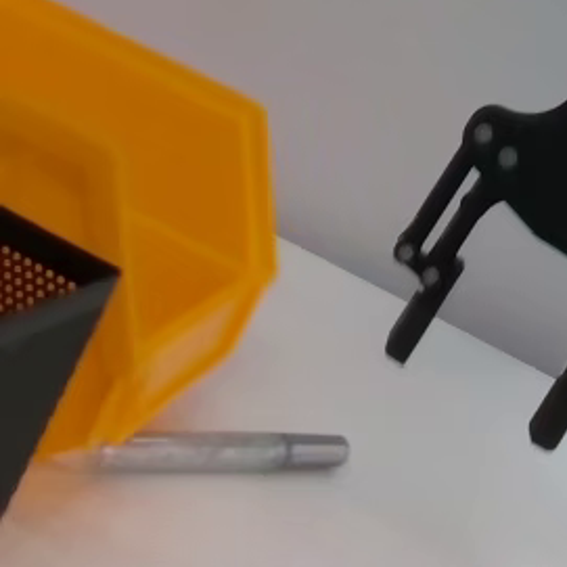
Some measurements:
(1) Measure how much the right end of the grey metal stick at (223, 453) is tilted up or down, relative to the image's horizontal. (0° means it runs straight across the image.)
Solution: 1° up
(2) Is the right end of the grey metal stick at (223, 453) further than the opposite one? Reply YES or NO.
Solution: YES
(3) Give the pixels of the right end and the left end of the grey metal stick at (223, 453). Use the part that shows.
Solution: (347, 450) and (91, 456)
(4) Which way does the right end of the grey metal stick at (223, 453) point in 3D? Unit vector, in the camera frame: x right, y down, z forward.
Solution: x=0.79, y=0.10, z=0.61
